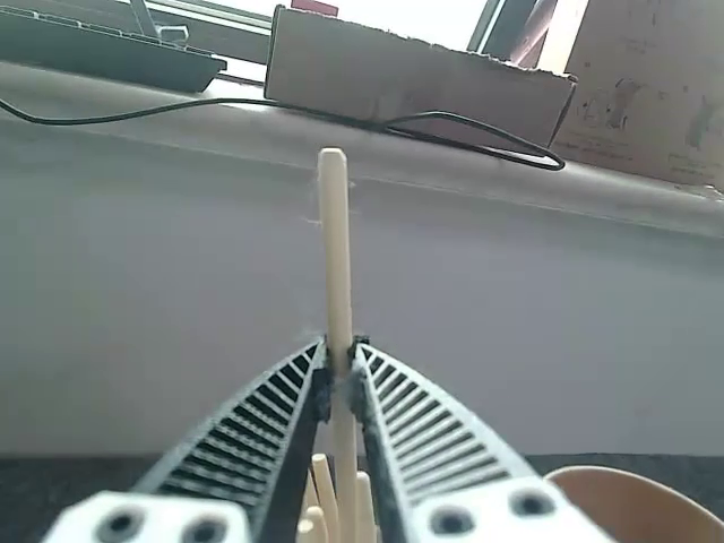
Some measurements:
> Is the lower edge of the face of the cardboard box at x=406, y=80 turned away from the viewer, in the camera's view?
yep
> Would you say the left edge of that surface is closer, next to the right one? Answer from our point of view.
yep
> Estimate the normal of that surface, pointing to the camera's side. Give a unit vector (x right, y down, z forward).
(0.10, 0.52, -0.85)
